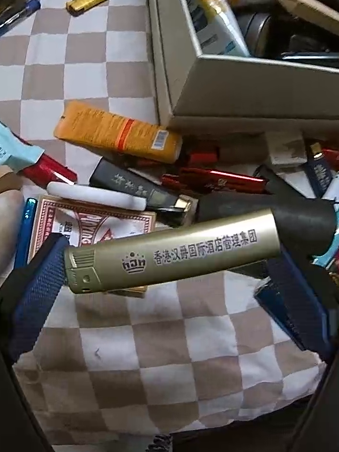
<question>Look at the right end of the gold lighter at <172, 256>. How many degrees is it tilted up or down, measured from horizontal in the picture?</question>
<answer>11 degrees up</answer>
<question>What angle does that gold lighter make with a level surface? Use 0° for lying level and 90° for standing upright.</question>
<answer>16 degrees</answer>
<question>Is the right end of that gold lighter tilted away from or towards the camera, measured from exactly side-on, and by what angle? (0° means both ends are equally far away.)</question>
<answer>6 degrees towards</answer>
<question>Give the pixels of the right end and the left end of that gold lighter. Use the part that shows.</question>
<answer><278, 230> and <65, 272></answer>
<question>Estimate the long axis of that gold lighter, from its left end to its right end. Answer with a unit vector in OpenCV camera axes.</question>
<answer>[0.98, -0.20, -0.08]</answer>
